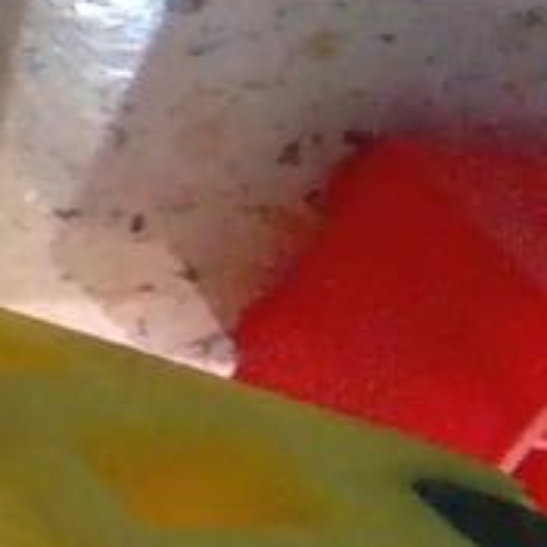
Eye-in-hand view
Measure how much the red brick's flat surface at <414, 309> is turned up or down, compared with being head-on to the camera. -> 11 deg up.
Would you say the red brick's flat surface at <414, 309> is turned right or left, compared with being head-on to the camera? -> Left.
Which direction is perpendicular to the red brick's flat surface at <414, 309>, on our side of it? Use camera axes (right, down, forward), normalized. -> (-0.79, -0.15, -0.60)
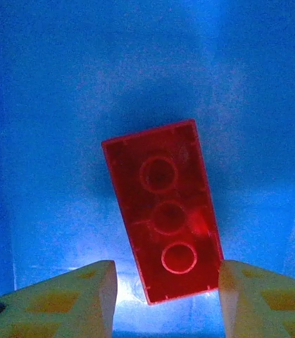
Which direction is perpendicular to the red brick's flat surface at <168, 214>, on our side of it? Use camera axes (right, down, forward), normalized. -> (-0.03, 0.18, -0.98)
